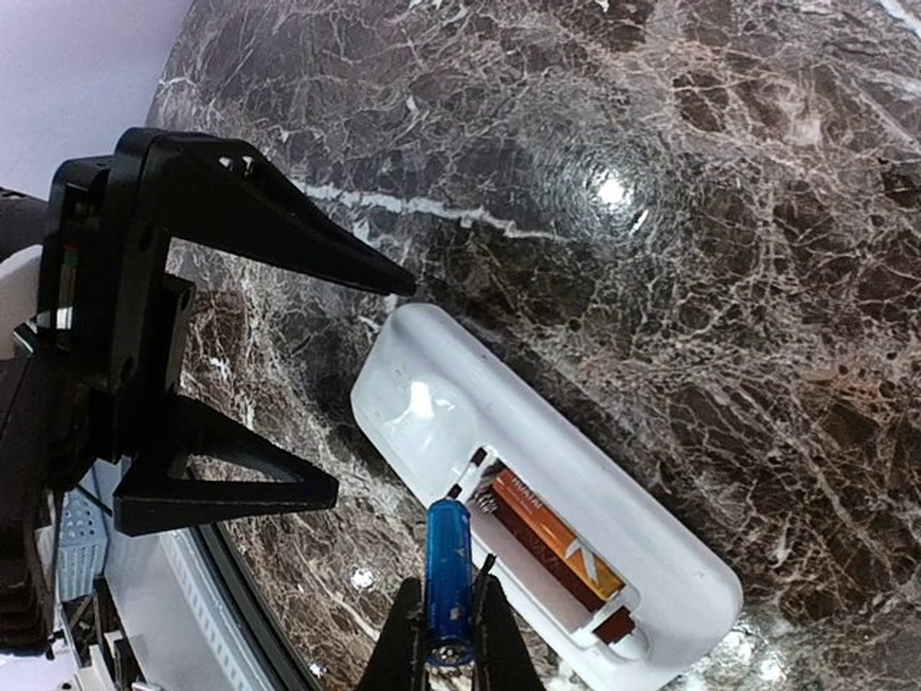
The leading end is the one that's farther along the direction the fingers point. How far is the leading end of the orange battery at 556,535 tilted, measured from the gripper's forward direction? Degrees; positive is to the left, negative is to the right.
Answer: 40
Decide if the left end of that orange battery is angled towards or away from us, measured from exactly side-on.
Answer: away
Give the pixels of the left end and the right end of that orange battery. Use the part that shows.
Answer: 497,476 and 615,593
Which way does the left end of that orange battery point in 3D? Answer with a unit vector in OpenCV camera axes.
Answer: x=-0.63, y=-0.56, z=0.53
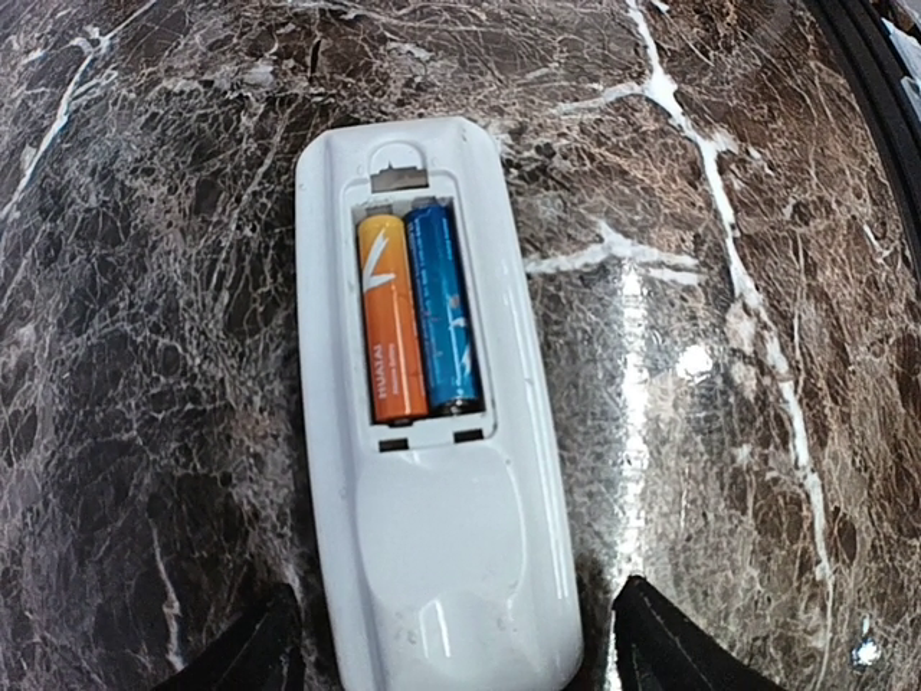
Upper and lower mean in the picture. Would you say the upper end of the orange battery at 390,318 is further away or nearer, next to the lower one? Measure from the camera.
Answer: further away
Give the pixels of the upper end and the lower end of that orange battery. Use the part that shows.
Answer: 381,214 and 401,422
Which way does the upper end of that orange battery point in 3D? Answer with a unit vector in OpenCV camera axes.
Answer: x=-0.13, y=-0.96, z=0.24
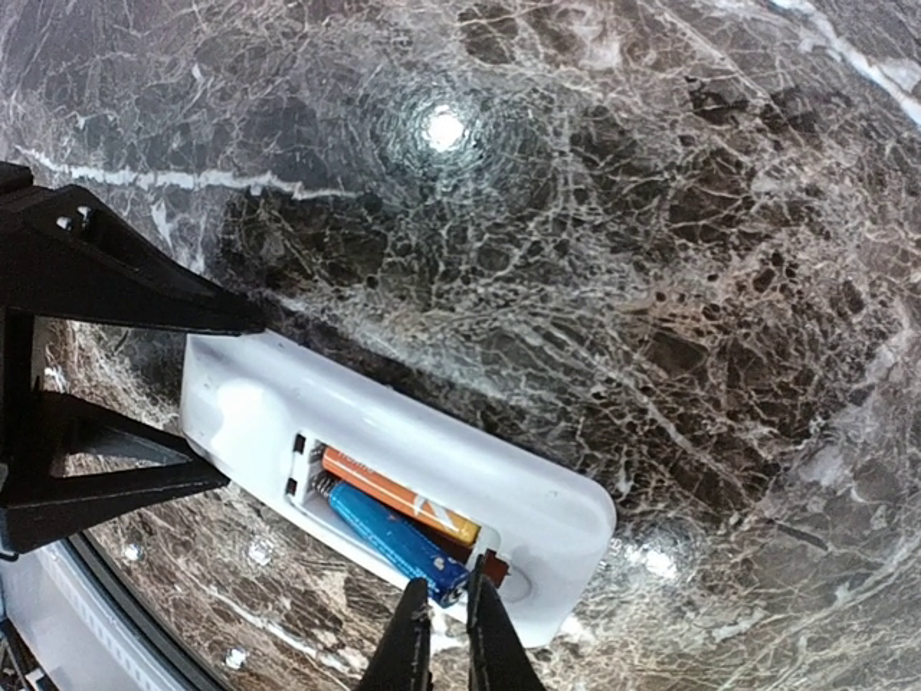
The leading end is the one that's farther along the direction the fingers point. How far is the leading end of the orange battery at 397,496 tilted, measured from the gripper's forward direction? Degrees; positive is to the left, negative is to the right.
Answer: 63
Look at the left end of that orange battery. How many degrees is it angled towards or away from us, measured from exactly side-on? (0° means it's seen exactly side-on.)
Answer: away by 17 deg
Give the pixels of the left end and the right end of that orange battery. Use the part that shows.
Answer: 320,453 and 476,537
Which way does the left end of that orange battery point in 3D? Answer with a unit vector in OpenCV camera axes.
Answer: x=-0.88, y=-0.36, z=0.30
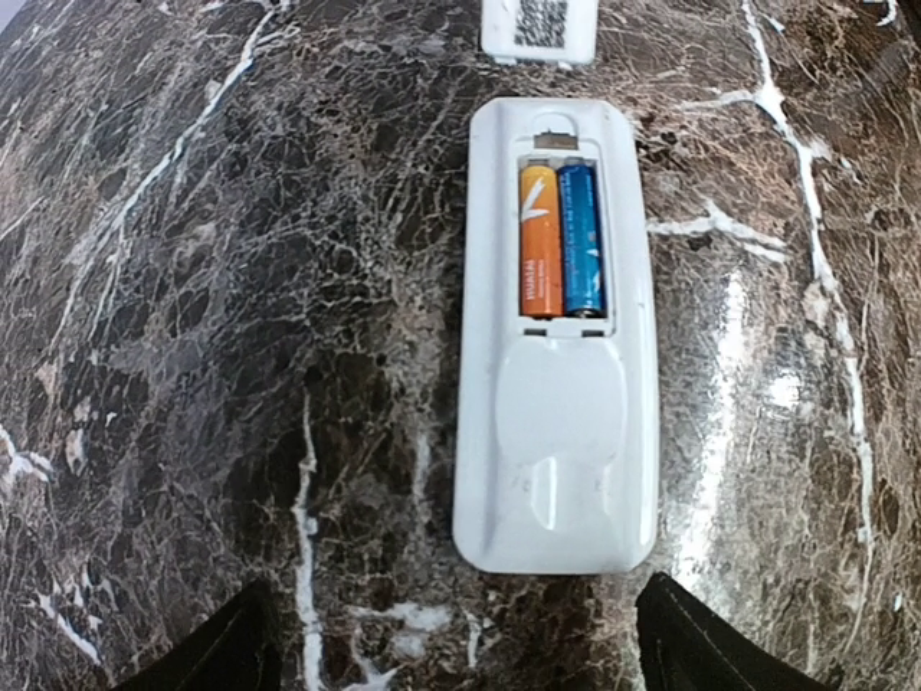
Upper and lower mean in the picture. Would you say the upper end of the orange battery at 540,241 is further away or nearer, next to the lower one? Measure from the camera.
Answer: further away
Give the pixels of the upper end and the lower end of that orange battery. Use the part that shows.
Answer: 538,164 and 541,317
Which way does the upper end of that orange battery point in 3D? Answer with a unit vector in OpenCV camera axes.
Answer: x=0.04, y=-0.97, z=0.24
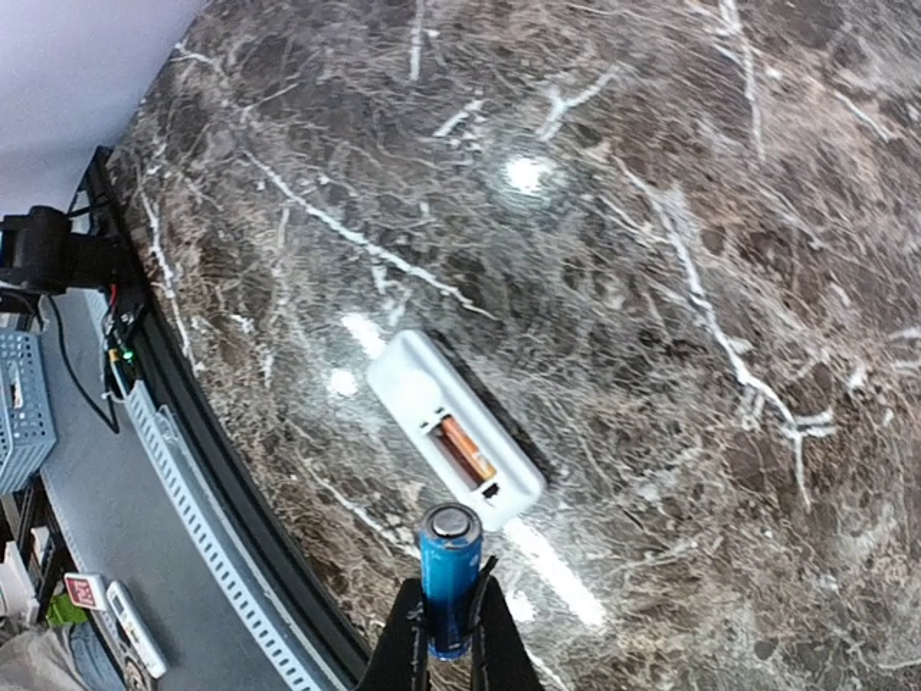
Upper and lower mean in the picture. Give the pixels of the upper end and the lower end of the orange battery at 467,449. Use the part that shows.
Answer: 443,419 and 491,478
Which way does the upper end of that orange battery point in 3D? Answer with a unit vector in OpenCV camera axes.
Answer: x=-0.62, y=-0.72, z=0.30
